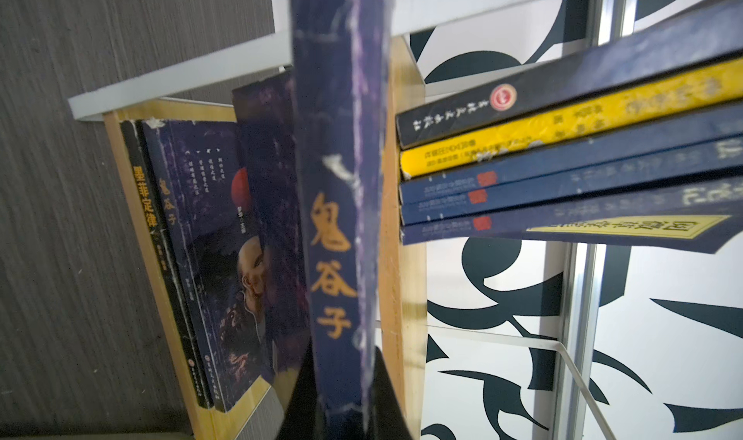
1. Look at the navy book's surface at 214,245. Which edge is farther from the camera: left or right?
the right edge
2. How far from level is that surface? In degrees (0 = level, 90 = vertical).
3 degrees
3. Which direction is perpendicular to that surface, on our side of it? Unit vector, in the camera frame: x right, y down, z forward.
(0.95, 0.03, -0.30)
